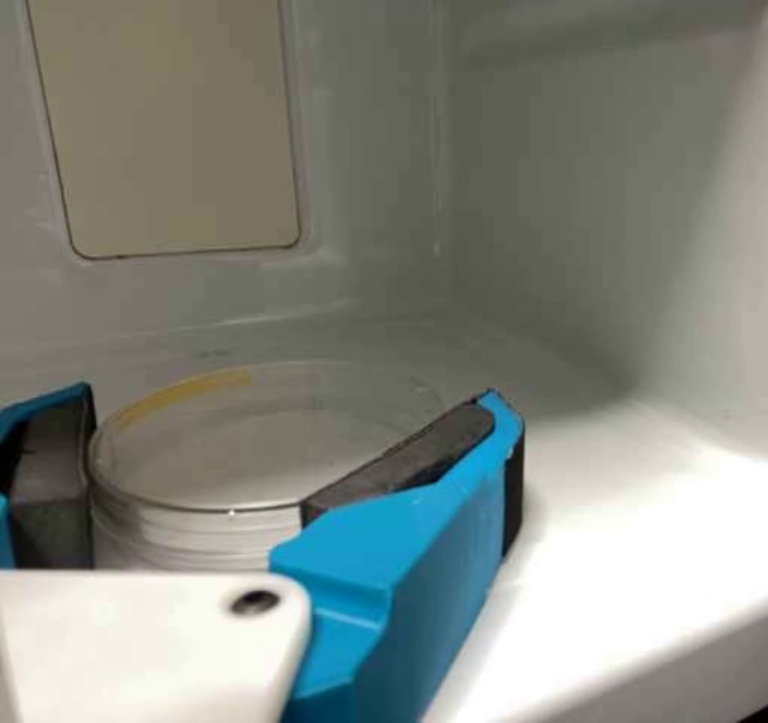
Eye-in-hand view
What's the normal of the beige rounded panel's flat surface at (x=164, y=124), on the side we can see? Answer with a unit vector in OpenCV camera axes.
[0.36, 0.29, -0.89]
